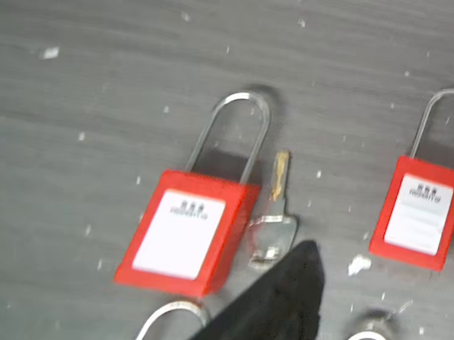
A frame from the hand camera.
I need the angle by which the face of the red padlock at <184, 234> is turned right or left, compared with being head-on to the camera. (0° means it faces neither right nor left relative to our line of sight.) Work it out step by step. Normal (right, down, forward): [-0.37, -0.07, -0.92]
Result: left by 25°
